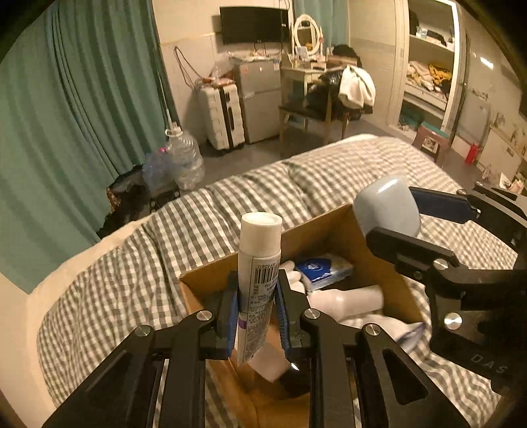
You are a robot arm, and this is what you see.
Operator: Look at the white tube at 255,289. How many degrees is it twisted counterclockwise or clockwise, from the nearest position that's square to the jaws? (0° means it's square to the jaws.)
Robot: Clockwise by 3°.
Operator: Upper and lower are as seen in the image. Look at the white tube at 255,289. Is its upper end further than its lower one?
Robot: No.
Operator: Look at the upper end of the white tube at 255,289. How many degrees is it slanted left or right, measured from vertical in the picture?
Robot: Right by 5°.
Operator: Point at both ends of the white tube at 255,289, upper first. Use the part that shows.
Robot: 262,212 and 249,366
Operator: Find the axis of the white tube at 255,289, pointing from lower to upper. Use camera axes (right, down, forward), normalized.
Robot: (0.08, -0.94, -0.32)
